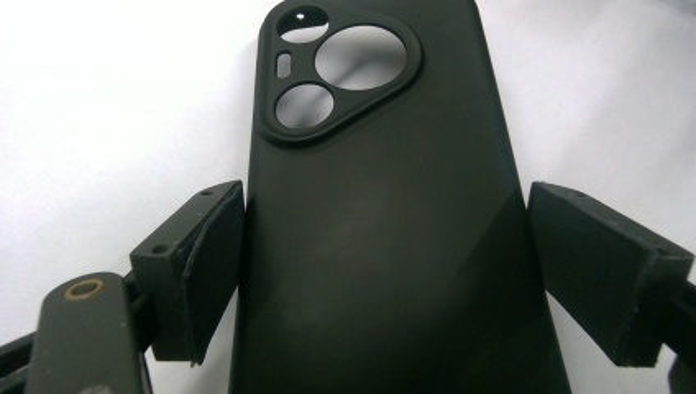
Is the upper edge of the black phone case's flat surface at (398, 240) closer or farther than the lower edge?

farther

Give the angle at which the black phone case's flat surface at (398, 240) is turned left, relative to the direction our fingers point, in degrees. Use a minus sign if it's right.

5

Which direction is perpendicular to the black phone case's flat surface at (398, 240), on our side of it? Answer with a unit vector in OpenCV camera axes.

[-0.06, -0.35, -0.93]

